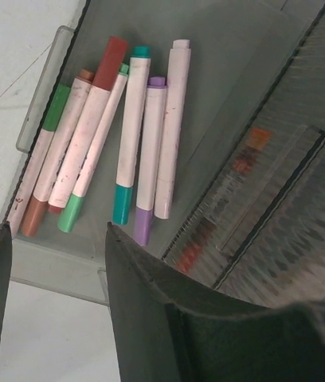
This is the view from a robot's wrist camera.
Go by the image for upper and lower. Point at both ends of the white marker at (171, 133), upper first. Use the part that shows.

(181, 40) and (161, 218)

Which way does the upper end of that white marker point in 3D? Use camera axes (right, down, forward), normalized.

(0.10, -0.94, -0.32)

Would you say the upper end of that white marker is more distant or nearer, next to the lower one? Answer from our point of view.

Nearer

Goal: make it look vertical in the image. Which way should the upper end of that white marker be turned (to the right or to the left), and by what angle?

Turn it 6 degrees left

